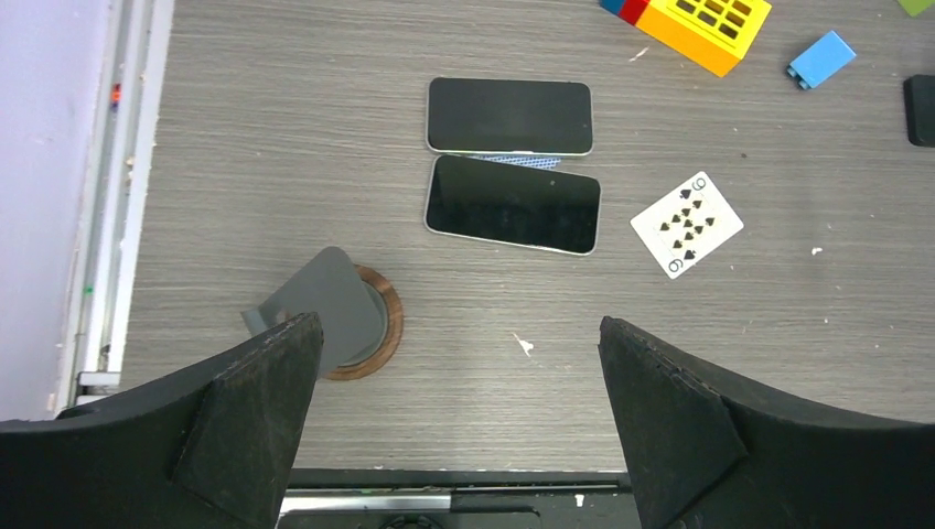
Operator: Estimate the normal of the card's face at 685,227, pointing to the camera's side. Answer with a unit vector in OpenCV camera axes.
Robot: [0.07, -0.16, -0.98]
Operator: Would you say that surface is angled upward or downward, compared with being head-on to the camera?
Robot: Up
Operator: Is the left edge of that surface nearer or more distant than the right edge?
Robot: Nearer
